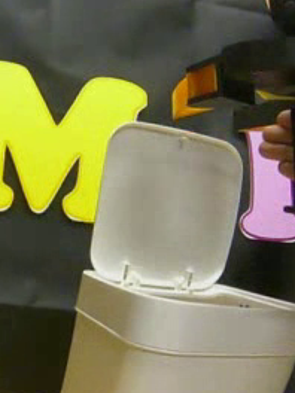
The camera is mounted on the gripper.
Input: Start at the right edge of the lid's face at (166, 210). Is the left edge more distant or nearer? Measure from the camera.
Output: Nearer
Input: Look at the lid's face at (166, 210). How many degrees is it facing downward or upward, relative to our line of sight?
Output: 4 deg down
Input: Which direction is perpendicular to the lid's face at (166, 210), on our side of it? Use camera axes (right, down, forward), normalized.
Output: x=0.46, y=0.03, z=-0.89
